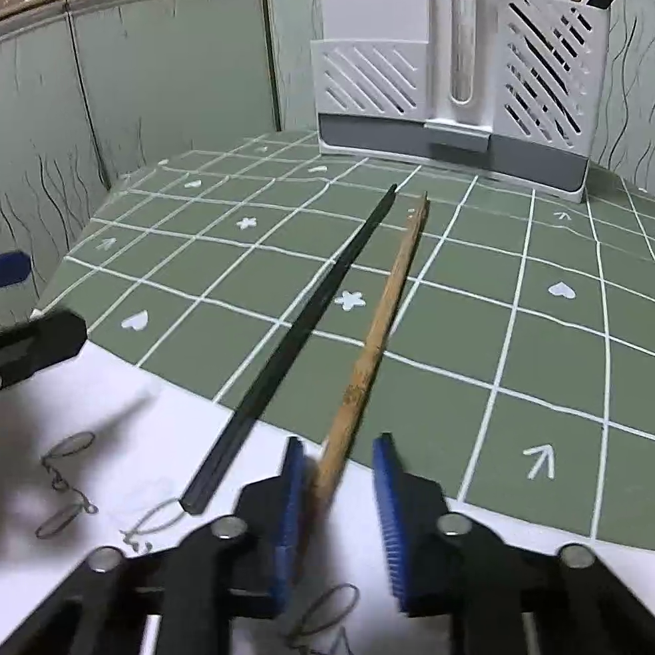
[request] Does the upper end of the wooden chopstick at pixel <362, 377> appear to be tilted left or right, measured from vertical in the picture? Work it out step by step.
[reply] Ends: upper <424, 194>; lower <295, 558>
Result: Right
